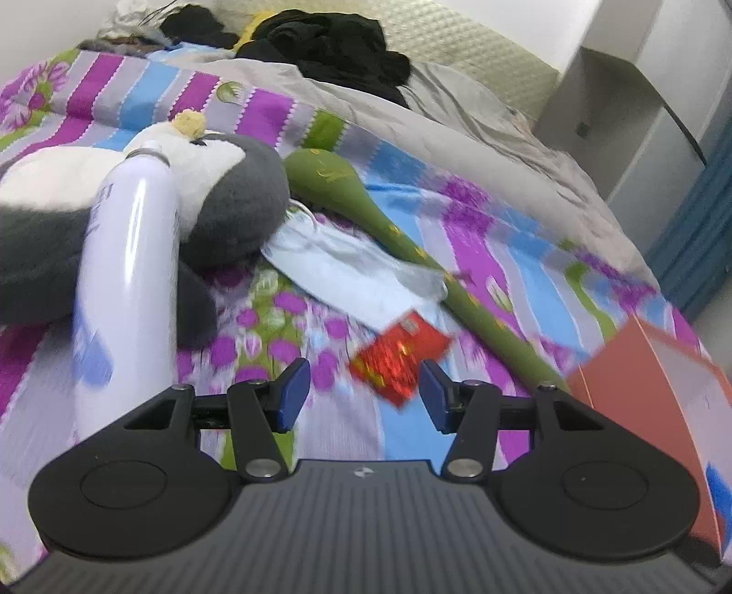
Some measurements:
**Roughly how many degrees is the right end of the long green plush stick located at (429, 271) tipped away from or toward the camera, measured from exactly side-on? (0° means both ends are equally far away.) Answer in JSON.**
{"direction": "toward", "degrees": 15}

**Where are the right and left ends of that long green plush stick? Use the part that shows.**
(558, 398) and (291, 151)

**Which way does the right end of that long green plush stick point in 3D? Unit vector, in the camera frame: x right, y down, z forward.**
x=0.68, y=0.68, z=-0.28

